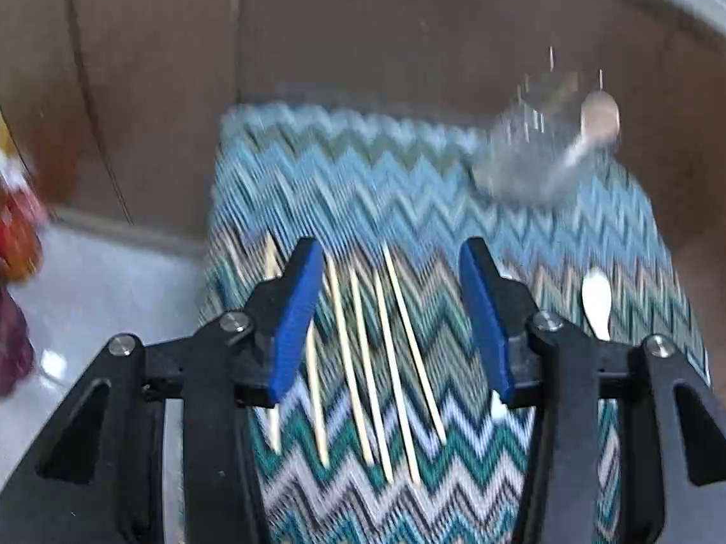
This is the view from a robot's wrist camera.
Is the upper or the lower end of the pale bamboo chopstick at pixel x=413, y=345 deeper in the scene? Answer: upper
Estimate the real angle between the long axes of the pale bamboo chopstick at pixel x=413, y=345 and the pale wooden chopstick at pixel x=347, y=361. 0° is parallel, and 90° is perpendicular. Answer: 2 degrees
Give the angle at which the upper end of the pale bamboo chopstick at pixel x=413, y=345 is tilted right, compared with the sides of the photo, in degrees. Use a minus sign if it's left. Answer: -17
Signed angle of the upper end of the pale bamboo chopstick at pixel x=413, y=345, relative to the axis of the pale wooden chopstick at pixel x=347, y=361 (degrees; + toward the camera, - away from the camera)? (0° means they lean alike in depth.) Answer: 1
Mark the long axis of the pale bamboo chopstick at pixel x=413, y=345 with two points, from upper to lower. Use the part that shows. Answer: x=383, y=243 and x=444, y=444
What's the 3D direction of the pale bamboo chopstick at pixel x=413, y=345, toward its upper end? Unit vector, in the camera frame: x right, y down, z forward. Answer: x=-0.20, y=-0.88, z=0.43
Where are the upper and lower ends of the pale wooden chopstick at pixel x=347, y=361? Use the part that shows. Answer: x=329, y=255 and x=370, y=465
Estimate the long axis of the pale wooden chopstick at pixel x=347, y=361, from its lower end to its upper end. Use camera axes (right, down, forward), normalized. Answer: x=-0.17, y=-0.88, z=0.45
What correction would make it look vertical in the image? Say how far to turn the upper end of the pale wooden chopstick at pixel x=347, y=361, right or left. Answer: turn it right by 11 degrees
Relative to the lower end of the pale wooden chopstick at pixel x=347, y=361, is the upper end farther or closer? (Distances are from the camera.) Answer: farther
